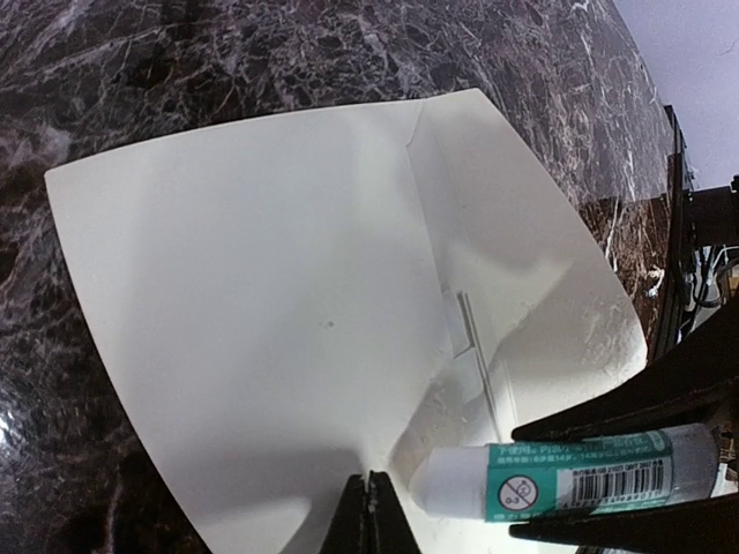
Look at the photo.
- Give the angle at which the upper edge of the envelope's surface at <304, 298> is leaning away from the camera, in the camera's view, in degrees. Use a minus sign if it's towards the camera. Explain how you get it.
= Normal (right, down, forward): (0.58, -0.08, -0.81)
Result: 2
